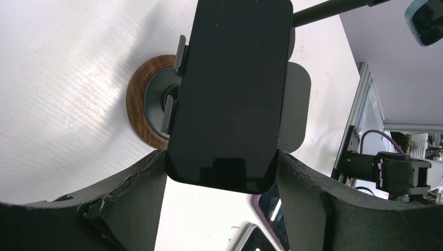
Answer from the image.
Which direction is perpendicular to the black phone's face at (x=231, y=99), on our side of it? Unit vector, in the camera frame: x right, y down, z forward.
[-0.07, -0.21, -0.98]
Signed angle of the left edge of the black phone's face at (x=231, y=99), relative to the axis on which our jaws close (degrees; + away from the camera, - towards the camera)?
3
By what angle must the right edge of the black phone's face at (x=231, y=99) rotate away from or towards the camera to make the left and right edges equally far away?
Turn it 2 degrees away from the camera.
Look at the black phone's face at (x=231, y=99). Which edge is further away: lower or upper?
The upper edge.
